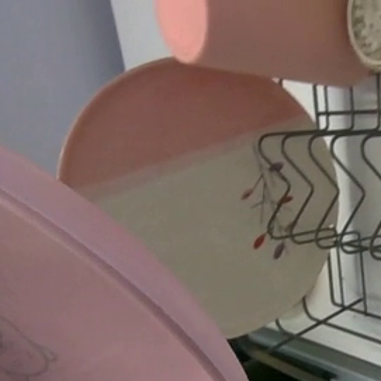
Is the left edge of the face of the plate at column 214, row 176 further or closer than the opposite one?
Closer.
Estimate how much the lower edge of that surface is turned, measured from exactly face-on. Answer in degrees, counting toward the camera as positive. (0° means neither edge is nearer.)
-5
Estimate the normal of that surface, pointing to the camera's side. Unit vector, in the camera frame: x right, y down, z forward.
x=0.32, y=0.09, z=-0.94
